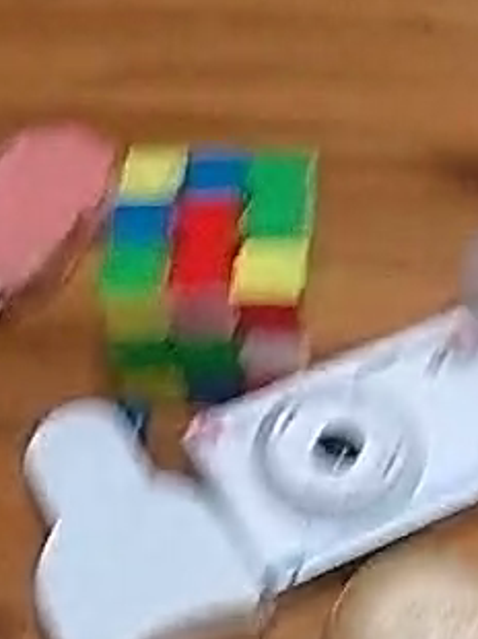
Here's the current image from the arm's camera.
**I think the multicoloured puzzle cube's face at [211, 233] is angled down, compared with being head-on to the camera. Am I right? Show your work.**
Normal (right, down, forward): [-0.08, -0.61, -0.79]
Result: No.

